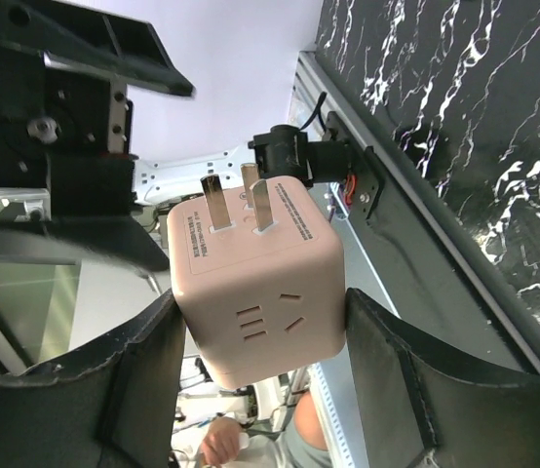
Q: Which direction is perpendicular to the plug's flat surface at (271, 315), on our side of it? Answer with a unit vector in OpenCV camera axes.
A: [0.21, 0.57, -0.80]
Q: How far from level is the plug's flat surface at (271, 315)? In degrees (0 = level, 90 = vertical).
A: 87 degrees
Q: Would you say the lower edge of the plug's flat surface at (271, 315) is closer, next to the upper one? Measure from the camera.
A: Nope
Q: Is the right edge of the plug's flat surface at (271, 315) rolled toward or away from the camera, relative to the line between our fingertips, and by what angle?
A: 12 degrees away
